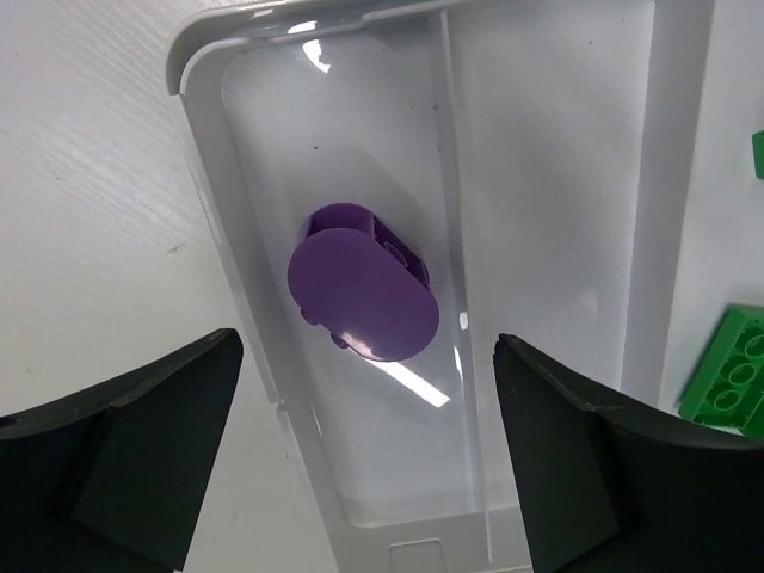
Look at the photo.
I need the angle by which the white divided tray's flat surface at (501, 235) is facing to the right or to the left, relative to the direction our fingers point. Right by 3°
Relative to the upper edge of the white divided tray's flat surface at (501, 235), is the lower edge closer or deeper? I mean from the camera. Deeper
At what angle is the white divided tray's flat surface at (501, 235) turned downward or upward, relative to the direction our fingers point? Up by 24°
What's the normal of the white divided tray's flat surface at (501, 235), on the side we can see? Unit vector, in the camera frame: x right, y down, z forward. x=0.03, y=0.45, z=-0.89
